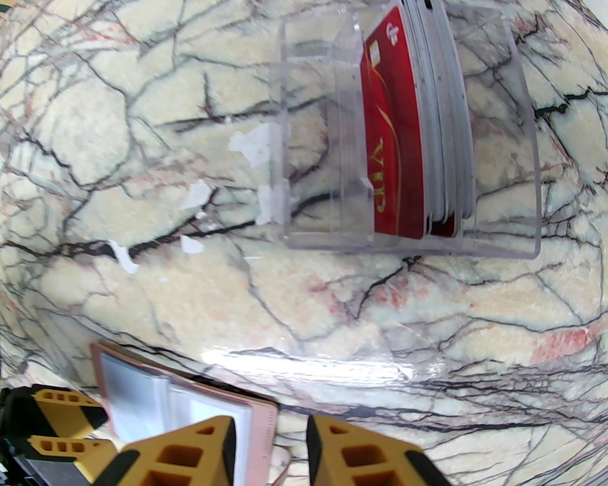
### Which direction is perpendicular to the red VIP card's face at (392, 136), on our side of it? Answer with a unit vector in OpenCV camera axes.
(-0.98, 0.03, -0.21)

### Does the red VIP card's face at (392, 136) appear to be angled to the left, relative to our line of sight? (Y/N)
Y

